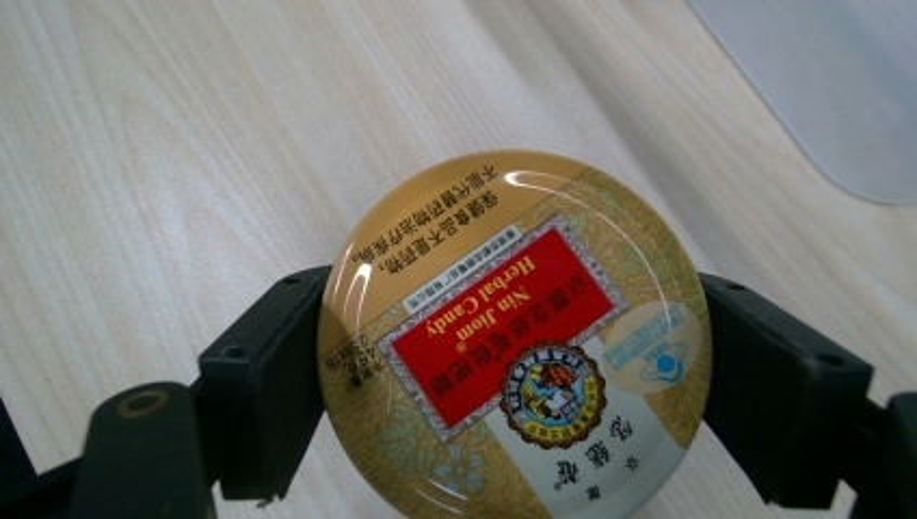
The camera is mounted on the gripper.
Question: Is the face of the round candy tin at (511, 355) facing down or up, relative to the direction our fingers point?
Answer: up

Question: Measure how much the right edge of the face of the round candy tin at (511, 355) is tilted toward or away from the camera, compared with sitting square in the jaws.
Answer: 0°

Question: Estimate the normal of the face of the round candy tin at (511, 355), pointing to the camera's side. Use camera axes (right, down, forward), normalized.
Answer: [0.00, -0.14, -0.99]

